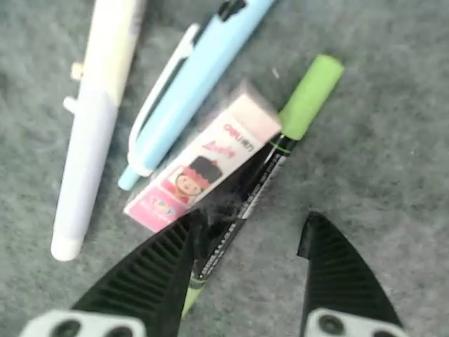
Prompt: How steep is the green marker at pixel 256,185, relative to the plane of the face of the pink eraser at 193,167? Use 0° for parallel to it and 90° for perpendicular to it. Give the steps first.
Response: Ends: lower 180,313; upper 332,57
Axis, upper to lower (right, down, forward): [-0.43, 0.81, 0.41]
Other normal: [-0.05, 0.55, -0.83]
Result: 7°

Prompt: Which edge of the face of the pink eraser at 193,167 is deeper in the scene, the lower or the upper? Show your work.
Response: Normal (right, down, forward): [-0.05, 0.55, -0.83]
Result: lower

